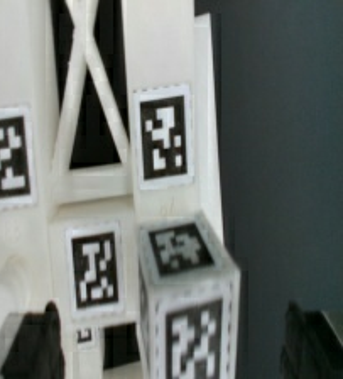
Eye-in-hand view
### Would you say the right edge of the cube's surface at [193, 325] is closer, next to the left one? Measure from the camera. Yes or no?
no

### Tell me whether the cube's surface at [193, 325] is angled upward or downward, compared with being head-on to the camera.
downward

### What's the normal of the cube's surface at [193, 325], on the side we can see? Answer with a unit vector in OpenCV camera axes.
x=0.29, y=0.31, z=-0.91

